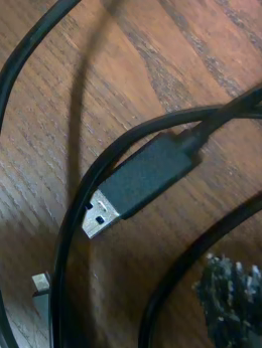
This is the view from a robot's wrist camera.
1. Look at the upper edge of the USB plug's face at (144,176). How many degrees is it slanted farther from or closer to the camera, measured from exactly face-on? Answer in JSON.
{"direction": "farther", "degrees": 5}
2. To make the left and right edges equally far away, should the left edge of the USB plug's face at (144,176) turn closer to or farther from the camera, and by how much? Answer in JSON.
{"turn": "farther", "degrees": 8}
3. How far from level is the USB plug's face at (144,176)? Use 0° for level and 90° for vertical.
3°.
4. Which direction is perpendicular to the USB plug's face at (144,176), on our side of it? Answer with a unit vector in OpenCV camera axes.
[0.11, -0.10, -0.99]
